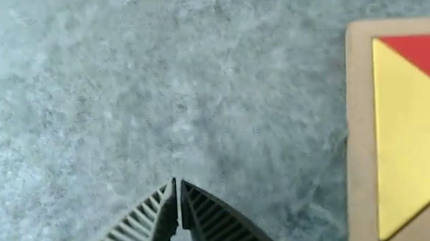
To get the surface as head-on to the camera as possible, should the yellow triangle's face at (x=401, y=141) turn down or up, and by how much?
turn it down by 17°
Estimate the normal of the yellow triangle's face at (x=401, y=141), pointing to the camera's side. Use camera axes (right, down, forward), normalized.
[-0.20, -0.34, -0.92]
